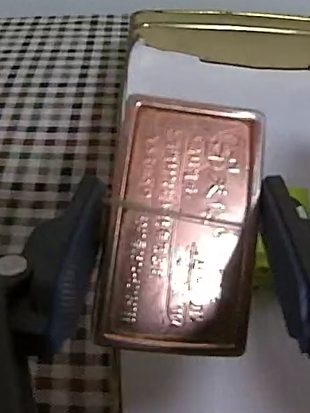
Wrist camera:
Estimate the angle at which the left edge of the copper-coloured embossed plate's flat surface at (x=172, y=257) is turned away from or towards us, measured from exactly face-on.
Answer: 4 degrees towards
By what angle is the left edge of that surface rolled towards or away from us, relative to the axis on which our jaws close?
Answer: 5 degrees towards
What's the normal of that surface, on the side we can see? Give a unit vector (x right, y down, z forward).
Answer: (0.04, -0.15, -0.99)
